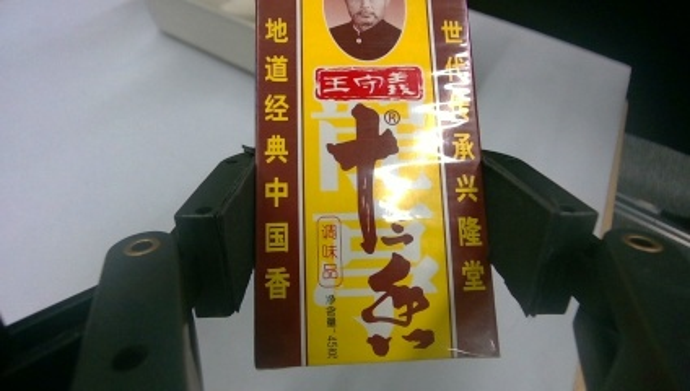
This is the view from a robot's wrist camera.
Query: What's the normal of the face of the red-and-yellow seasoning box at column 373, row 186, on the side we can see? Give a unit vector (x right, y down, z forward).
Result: x=0.06, y=-0.17, z=-0.98
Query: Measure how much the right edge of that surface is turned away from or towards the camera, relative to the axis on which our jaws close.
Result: 3 deg away
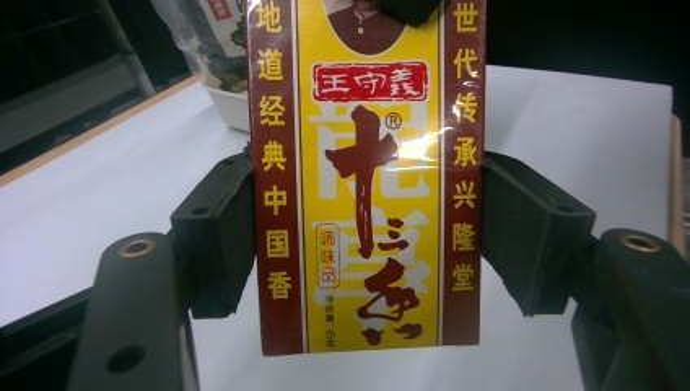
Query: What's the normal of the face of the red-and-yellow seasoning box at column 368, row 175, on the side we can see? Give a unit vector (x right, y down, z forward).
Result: x=0.06, y=0.05, z=-1.00
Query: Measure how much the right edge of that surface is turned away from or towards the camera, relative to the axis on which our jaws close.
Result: 4 deg away
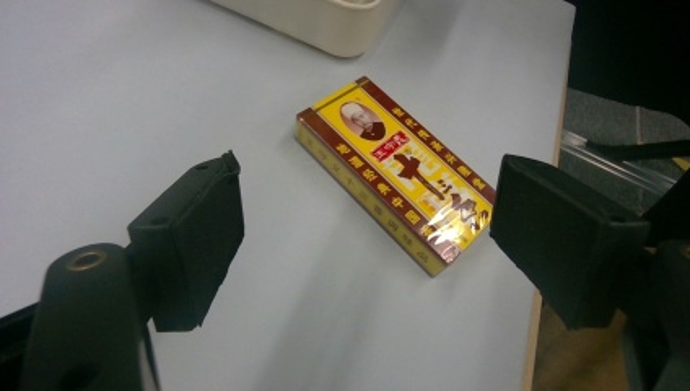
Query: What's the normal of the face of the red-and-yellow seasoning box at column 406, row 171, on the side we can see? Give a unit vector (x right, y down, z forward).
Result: x=0.17, y=-0.48, z=-0.86
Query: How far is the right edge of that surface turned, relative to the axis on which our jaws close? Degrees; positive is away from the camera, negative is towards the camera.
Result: 9
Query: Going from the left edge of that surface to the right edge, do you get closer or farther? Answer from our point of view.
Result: farther
